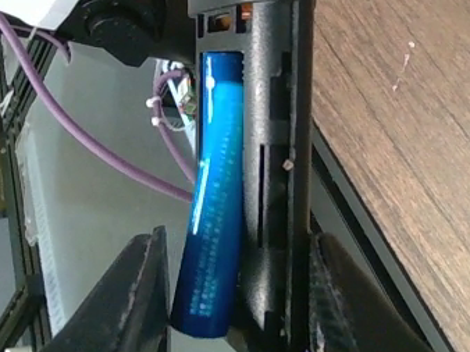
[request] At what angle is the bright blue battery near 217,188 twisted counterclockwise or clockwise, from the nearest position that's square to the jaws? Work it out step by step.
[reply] Ends: upper 226,52; lower 207,338
Axis, lower to upper (right, down, forward): (0.06, -1.00, 0.03)
Fingers: (0.04, -0.59, 0.81)
Result: 4° clockwise
